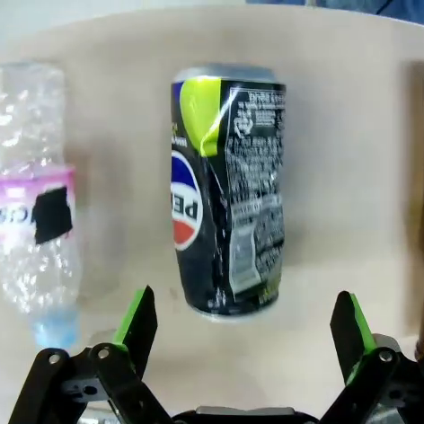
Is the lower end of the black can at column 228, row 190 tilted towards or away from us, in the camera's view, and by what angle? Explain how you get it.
Ends: lower column 231, row 315; upper column 223, row 64
Axis, upper to lower (right, down, forward): [0.05, 0.94, 0.33]
Result: 18° away
